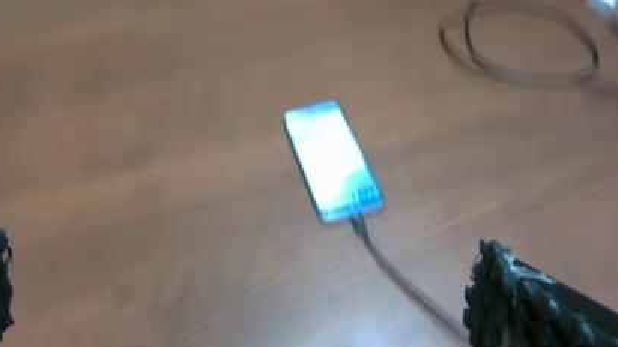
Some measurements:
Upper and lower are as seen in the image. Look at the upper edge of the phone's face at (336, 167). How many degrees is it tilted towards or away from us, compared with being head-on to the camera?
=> 37° away.
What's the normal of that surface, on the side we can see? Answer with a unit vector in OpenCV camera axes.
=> (-0.02, -0.59, -0.81)
